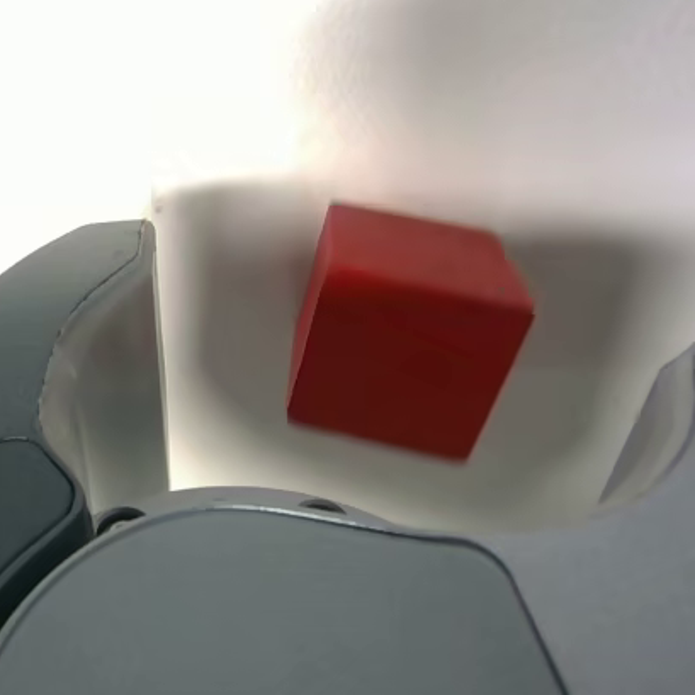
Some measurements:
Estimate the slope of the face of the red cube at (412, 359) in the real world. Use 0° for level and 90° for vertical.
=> 6°
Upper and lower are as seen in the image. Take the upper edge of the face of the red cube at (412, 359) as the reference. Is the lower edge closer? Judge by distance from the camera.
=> no
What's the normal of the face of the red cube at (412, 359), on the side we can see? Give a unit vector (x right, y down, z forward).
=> [0.03, 0.43, -0.90]
